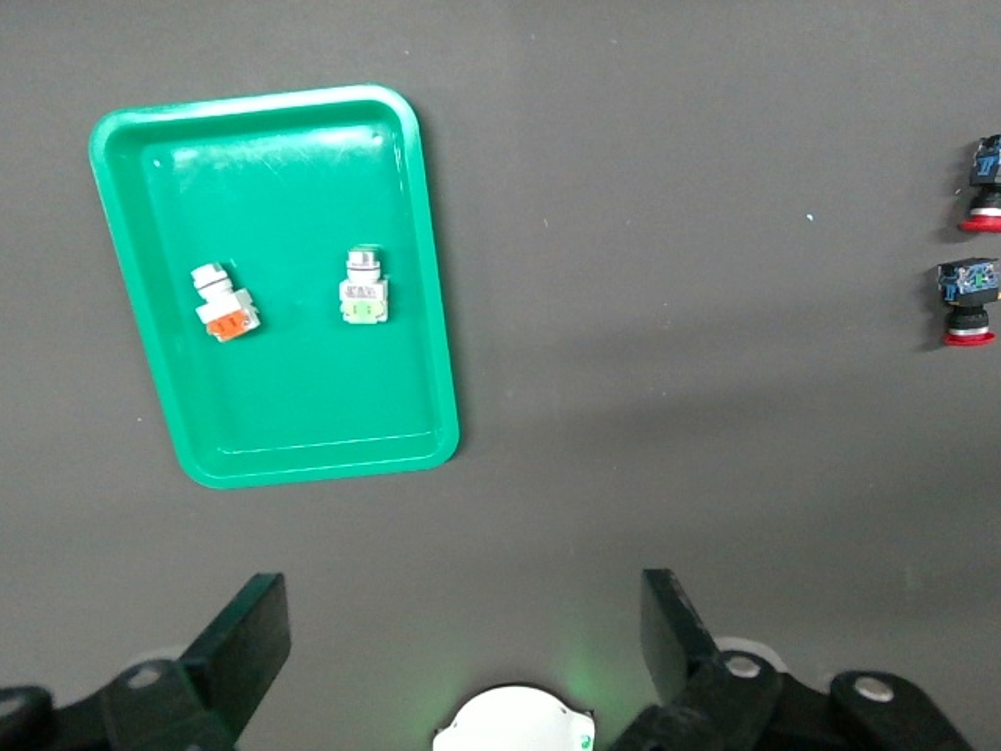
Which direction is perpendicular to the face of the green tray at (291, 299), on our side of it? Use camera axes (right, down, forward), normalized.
[0.01, 0.30, -0.95]
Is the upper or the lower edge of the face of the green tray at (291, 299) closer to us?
upper
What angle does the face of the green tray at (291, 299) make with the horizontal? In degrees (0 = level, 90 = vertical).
0 deg
